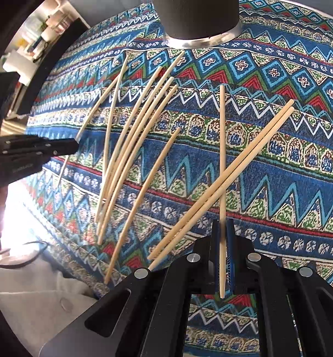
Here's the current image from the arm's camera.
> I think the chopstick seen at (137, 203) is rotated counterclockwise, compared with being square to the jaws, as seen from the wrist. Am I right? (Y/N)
N
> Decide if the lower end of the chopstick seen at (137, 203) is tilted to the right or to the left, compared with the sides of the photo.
left
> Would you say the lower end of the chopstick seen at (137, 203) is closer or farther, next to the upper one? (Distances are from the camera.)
farther
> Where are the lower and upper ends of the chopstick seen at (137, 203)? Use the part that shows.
(106, 283) and (179, 127)
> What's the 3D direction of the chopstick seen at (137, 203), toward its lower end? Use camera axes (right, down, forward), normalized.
[-0.49, 0.87, 0.08]
